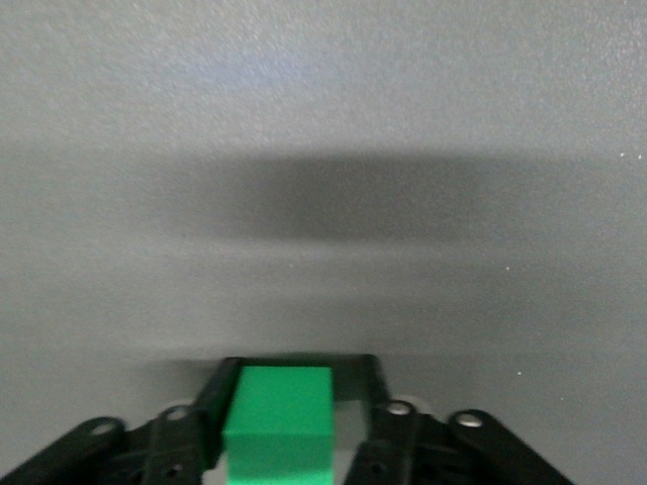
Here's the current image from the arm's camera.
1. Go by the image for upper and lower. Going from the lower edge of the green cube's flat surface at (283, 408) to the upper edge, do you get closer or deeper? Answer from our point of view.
deeper
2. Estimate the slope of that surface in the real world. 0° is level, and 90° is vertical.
89 deg
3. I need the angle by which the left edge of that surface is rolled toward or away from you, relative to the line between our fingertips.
2 deg toward me
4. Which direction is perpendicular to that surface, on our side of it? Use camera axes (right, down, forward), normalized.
x=0.01, y=-0.95, z=-0.32
